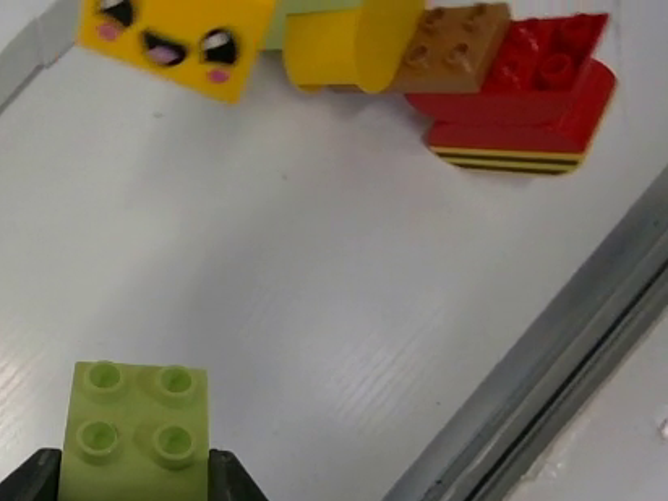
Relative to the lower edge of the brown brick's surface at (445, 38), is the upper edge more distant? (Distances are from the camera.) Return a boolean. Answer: true
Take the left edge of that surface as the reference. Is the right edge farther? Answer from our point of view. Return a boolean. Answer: false
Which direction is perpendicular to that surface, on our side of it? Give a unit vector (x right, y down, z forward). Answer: x=-0.38, y=-0.42, z=-0.83
